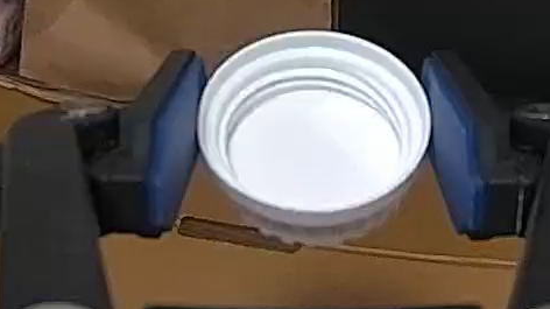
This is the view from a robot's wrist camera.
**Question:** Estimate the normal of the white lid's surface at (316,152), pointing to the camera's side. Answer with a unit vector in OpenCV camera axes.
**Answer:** x=-0.09, y=-0.51, z=-0.86

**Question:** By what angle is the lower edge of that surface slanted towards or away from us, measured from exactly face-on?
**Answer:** 31° towards.

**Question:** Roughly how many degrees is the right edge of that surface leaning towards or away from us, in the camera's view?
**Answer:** 4° towards.

